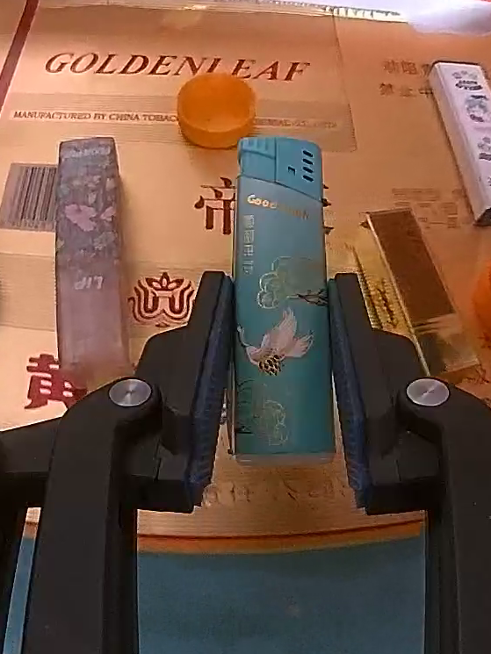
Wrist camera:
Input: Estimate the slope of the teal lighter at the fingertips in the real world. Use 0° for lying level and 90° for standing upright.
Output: 3 degrees
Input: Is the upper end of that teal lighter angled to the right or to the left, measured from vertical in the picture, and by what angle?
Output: left by 1 degree
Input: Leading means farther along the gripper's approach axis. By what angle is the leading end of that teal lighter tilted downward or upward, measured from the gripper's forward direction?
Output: up by 40 degrees
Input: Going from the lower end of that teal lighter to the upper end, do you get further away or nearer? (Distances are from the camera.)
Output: further away
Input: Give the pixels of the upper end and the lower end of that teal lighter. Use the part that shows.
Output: (x=275, y=137) and (x=283, y=463)
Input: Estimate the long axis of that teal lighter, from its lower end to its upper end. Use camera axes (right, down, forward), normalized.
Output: x=0.00, y=-0.96, z=0.27
